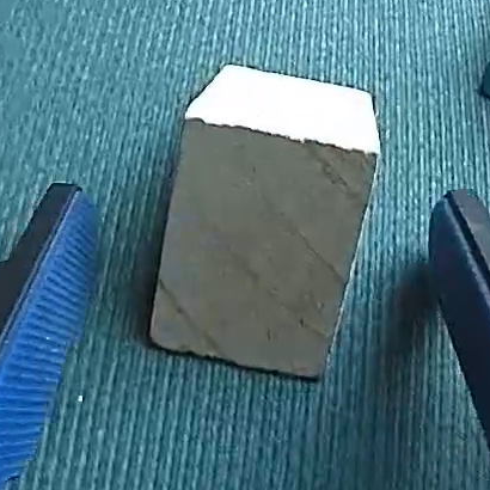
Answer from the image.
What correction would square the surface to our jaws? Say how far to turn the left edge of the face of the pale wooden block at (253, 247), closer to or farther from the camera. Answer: Turn it closer to the camera by 7 deg
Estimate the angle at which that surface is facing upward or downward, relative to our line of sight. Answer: Down by 24 deg
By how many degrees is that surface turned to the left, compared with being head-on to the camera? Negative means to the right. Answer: 7
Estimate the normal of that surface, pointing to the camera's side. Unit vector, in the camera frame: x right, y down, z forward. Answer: [-0.12, 0.40, -0.91]
